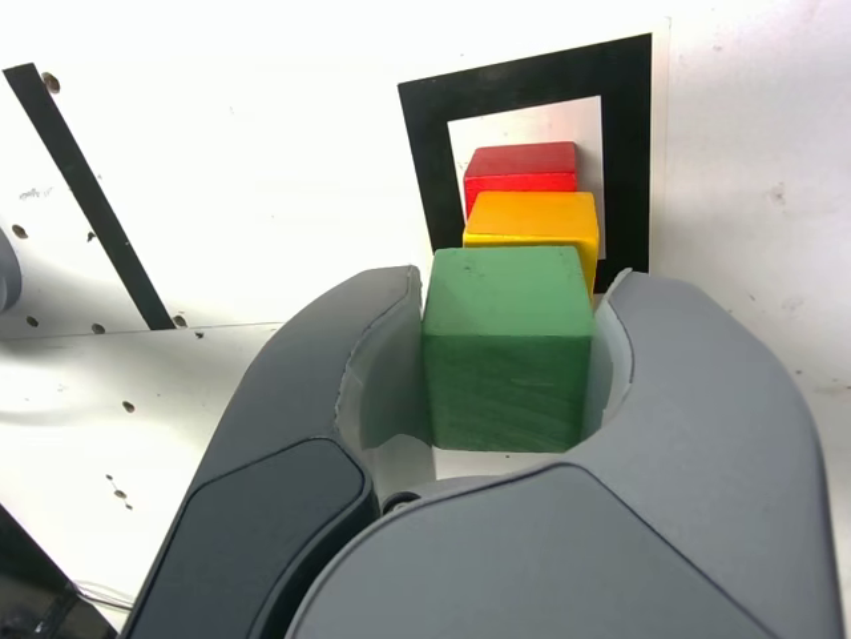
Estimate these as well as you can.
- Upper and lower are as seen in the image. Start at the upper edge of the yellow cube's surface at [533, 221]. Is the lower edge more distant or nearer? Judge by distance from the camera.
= Nearer
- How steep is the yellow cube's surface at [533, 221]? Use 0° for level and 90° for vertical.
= 89 deg
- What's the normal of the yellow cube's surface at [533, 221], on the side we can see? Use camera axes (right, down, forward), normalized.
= (-0.08, -0.85, -0.52)
